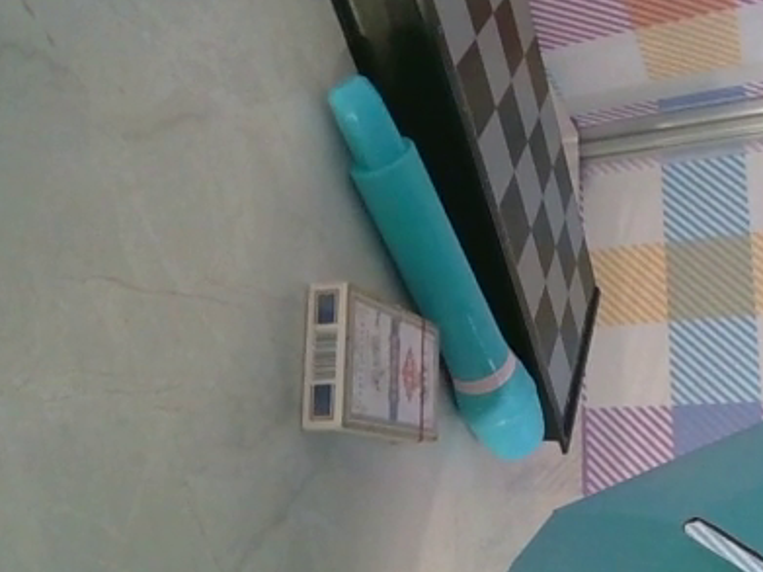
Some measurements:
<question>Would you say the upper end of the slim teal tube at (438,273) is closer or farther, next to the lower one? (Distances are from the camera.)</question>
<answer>closer</answer>
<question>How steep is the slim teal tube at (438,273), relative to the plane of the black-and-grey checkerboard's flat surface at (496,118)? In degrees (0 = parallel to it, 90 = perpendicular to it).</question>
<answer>4 degrees</answer>
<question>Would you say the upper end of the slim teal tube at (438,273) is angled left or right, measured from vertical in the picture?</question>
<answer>left</answer>
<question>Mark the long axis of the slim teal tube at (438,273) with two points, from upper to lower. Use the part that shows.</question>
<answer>(345,80) and (526,455)</answer>
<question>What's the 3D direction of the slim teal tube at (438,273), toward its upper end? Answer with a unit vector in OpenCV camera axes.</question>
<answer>x=-0.42, y=-0.77, z=-0.48</answer>
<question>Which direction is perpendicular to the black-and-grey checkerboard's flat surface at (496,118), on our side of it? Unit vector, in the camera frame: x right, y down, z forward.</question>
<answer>x=0.88, y=-0.09, z=-0.47</answer>
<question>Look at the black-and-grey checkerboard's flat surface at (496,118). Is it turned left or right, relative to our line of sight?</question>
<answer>right</answer>
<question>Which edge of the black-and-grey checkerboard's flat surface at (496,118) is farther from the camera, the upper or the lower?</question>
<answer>upper</answer>
